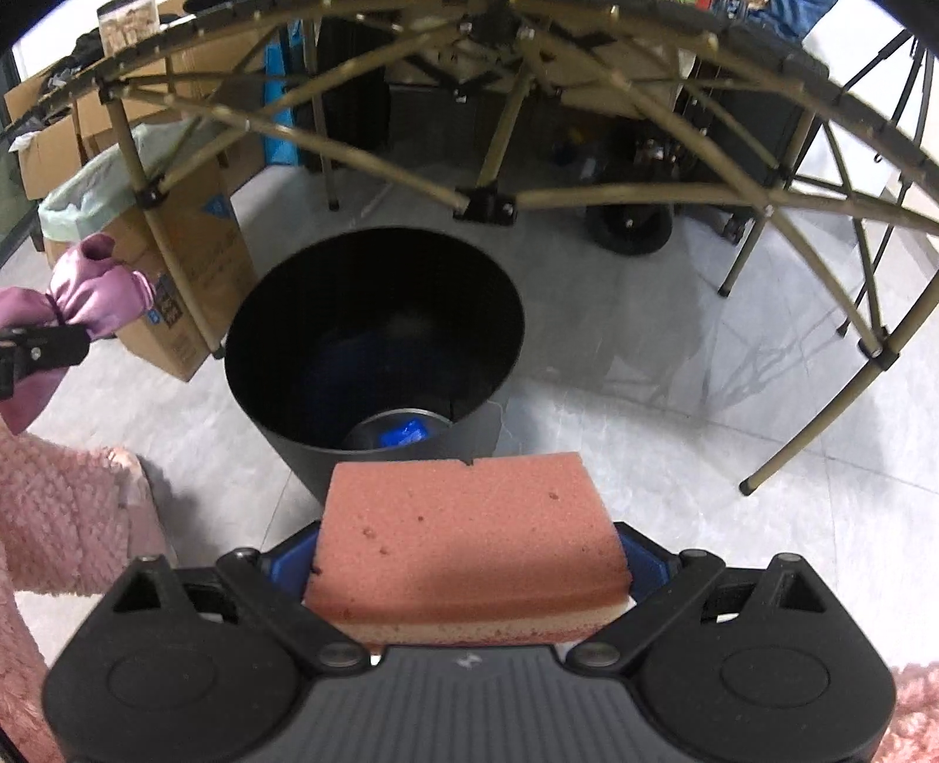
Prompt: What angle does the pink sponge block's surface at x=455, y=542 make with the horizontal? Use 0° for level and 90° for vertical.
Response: 27 degrees

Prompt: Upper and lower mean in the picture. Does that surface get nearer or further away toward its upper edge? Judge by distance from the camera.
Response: further away

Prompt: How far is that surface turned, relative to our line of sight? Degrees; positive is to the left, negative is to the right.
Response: 0

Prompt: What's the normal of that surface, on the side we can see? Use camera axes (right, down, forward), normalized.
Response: [0.02, -0.88, -0.47]

